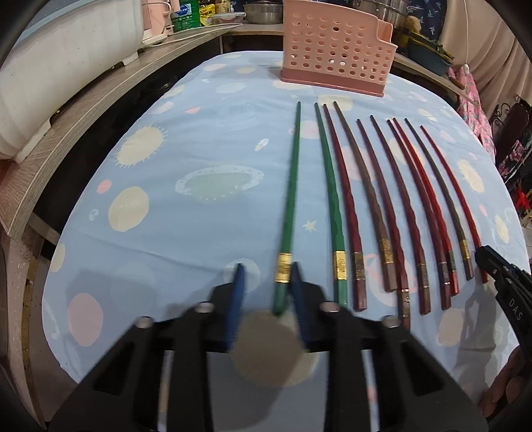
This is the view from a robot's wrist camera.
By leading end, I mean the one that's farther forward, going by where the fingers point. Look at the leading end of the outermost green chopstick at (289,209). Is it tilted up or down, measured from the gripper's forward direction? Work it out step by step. Ends: upper (298,102); lower (276,316)
Axis, lower to upper (right, down, forward): (0.15, -0.86, 0.49)
Fingers: (-0.01, -0.27, 0.96)
Result: up
